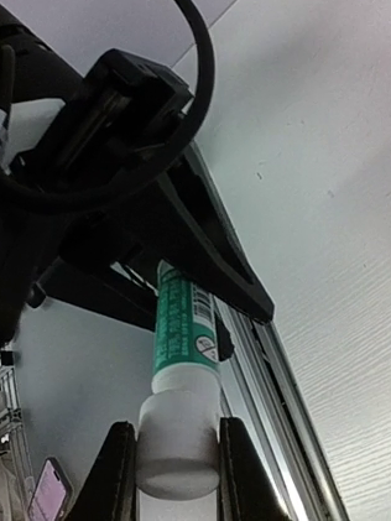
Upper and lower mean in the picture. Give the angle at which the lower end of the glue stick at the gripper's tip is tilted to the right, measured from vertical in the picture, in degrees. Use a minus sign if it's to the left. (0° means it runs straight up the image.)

-3

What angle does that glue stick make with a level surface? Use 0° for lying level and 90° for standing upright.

34 degrees

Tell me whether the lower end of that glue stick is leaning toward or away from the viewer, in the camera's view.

Toward

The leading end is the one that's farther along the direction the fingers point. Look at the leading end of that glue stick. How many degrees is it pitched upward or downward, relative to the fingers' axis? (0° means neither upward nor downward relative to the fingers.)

Down by 4 degrees

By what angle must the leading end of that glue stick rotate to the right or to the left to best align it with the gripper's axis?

Turn it left by 3 degrees

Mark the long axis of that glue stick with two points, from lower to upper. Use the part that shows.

column 177, row 500 and column 188, row 263

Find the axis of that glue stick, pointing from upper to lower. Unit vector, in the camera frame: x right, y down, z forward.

[-0.01, 0.46, -0.89]

